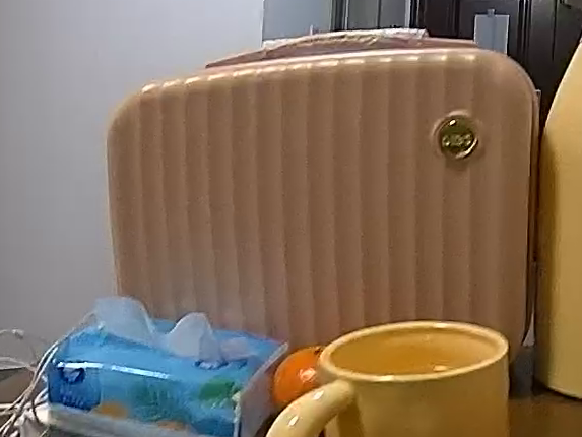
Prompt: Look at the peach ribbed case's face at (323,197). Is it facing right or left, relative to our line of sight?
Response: left

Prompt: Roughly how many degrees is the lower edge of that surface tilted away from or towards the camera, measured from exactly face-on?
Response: away from the camera by 6 degrees

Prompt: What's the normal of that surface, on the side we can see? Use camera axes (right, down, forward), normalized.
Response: [-0.30, 0.12, -0.94]

